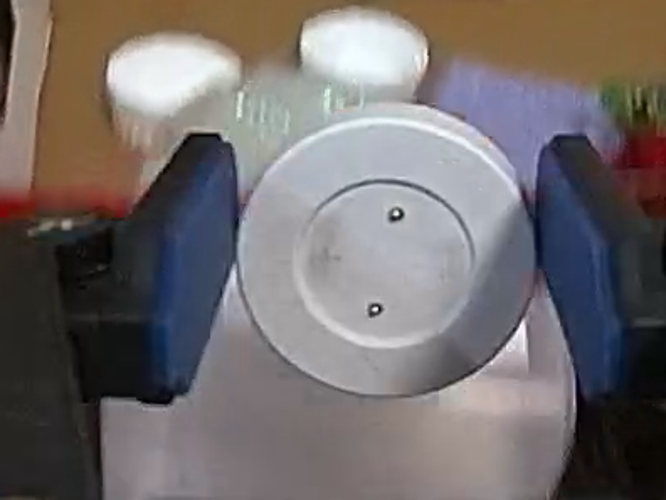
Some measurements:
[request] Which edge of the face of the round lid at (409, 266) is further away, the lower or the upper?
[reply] the lower edge
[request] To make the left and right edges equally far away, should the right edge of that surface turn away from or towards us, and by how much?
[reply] turn it away from us by 2°
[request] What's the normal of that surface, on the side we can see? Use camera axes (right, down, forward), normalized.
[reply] x=-0.10, y=0.14, z=-0.98
